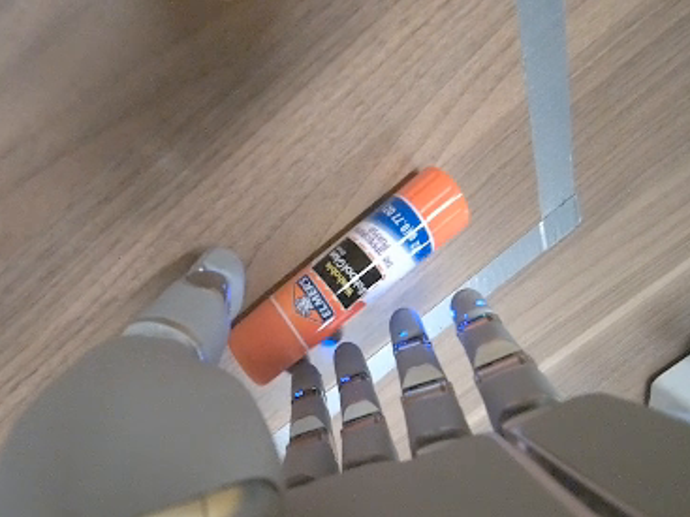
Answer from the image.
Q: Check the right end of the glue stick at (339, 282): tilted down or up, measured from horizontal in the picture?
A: up
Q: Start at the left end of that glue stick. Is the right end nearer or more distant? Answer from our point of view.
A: more distant
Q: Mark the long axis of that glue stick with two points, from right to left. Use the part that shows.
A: (457, 184) and (239, 364)
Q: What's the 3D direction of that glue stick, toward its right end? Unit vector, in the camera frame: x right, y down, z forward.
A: (0.78, -0.59, 0.18)
